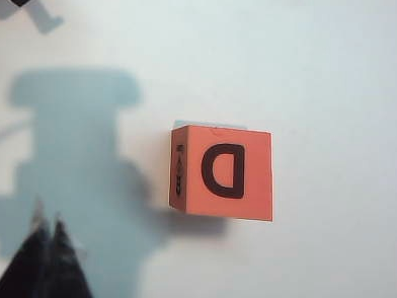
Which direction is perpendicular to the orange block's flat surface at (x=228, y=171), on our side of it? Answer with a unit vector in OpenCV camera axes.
(0.25, -0.04, -0.97)
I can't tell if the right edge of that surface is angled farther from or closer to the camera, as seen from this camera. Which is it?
Farther.
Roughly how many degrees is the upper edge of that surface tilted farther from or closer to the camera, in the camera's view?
0°.
